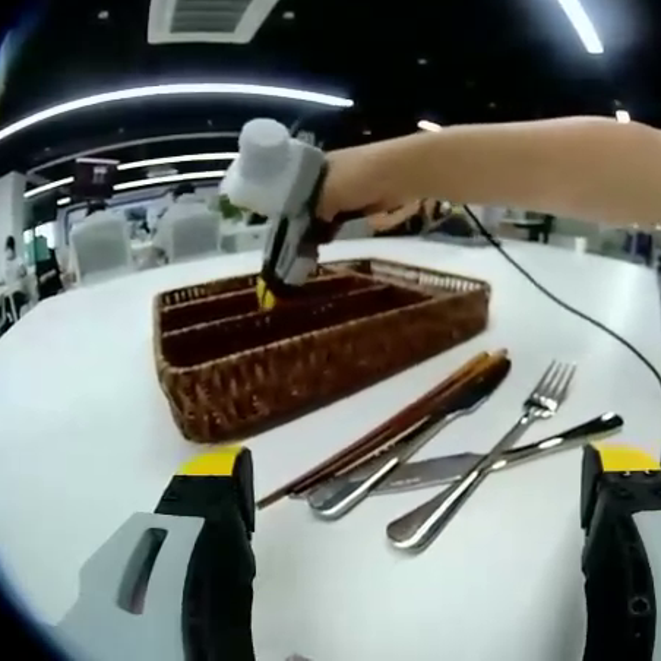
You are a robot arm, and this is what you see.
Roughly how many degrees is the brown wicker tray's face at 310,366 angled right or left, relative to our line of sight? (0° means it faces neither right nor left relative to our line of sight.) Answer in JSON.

{"direction": "right", "degrees": 29}

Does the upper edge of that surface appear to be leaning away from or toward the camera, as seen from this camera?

Toward.

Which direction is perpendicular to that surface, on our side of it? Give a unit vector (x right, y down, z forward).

(0.51, 0.22, -0.83)

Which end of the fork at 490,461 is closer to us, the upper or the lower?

The lower end.

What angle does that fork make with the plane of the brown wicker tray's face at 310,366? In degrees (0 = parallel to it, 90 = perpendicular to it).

2°.

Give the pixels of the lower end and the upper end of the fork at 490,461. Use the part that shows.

395,546 and 571,363

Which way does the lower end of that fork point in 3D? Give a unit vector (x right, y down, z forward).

(-0.84, 0.24, -0.49)

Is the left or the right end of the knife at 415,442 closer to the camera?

The left end.

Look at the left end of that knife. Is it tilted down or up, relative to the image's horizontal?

Down.

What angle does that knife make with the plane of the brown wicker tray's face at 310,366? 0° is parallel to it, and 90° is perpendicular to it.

5°.

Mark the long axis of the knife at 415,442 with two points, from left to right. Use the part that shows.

314,512 and 510,363

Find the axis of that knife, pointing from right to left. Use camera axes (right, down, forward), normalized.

(-0.81, 0.26, -0.53)

